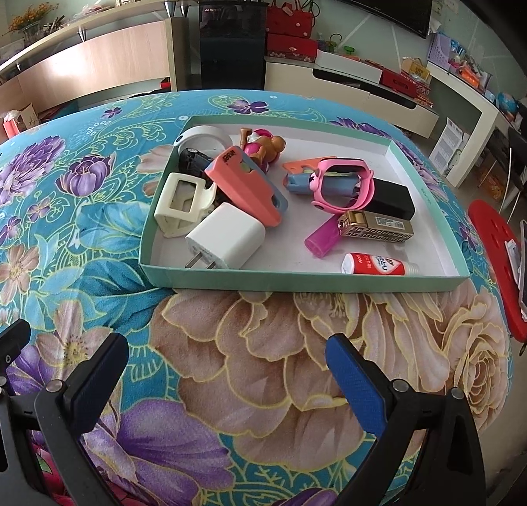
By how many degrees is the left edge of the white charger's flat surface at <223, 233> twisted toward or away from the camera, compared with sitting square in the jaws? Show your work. Normal (right, down, forward): (0.10, -0.52, -0.85)
Line between the fingertips: (0.99, 0.01, 0.16)
Result: 3 degrees away from the camera.
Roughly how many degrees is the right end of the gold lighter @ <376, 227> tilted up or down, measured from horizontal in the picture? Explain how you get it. Ends: right <413, 234>; left <338, 221>
Result: 9 degrees down.
